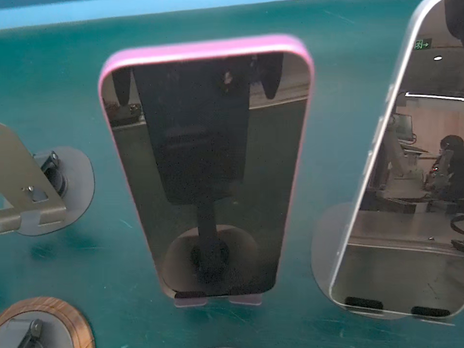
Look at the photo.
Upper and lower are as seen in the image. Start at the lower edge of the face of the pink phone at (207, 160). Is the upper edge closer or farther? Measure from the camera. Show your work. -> Normal (right, down, forward): x=0.09, y=0.67, z=-0.74
Result: Closer
